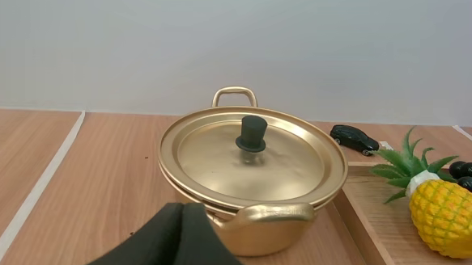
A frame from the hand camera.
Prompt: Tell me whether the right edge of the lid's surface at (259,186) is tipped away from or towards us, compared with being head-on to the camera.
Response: away from us

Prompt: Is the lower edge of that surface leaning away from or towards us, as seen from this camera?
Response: towards us

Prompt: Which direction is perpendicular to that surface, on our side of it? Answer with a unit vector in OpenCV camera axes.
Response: x=0.09, y=-0.88, z=-0.47

